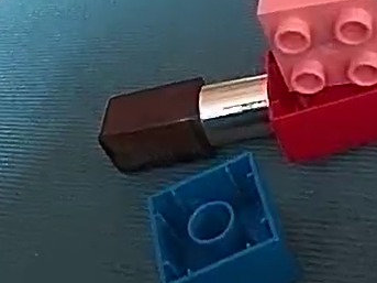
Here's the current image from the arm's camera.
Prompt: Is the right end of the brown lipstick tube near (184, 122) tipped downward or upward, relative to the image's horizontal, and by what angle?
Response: 12° up.

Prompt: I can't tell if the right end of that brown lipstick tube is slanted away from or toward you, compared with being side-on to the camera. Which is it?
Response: Toward.

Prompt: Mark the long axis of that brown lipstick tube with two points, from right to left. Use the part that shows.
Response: (271, 104) and (99, 141)

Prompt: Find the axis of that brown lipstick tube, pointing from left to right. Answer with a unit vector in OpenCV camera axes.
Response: (0.93, -0.18, -0.32)

